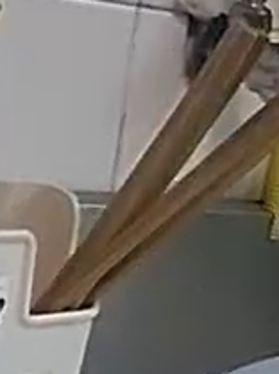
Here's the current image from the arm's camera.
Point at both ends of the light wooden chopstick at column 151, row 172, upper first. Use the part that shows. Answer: column 256, row 28 and column 42, row 314
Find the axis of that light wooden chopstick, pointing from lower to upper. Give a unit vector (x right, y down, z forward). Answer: [0.60, -0.77, -0.22]
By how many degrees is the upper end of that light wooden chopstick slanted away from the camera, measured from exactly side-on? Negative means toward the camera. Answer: -12
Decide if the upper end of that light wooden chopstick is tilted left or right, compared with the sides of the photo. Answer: Right
